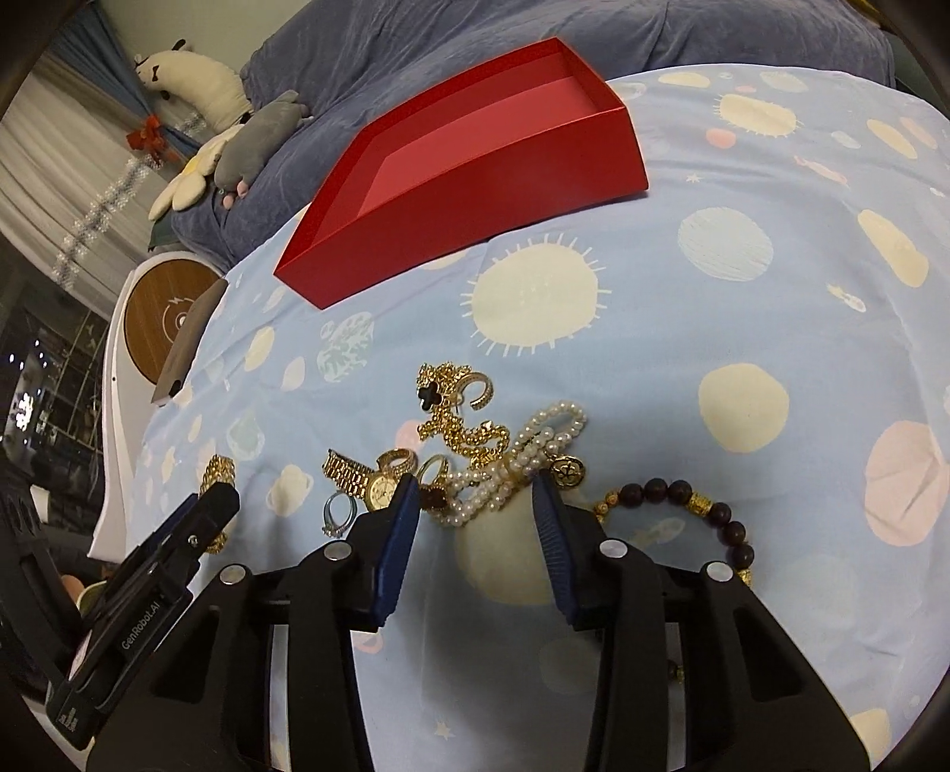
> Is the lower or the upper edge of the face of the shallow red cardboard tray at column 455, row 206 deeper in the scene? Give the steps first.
Normal (right, down, forward): (-0.04, 0.90, -0.44)
Result: Lower.
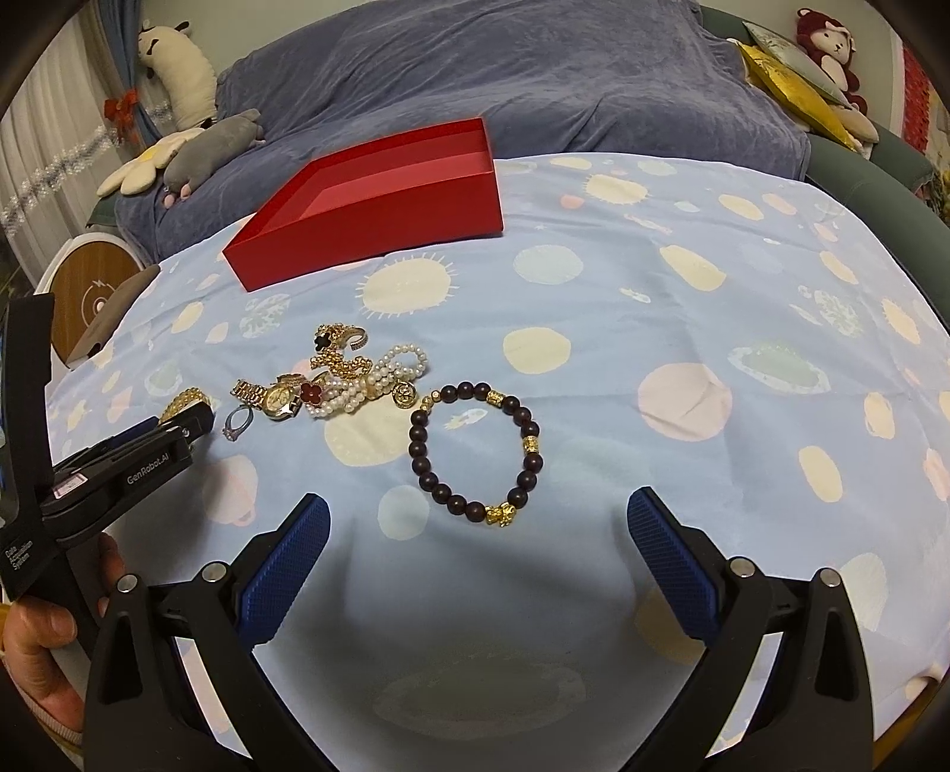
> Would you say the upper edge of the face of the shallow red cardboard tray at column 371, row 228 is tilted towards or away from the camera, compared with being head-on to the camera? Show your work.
Normal (right, down, forward): (0.02, 0.79, -0.61)
Result: Towards.
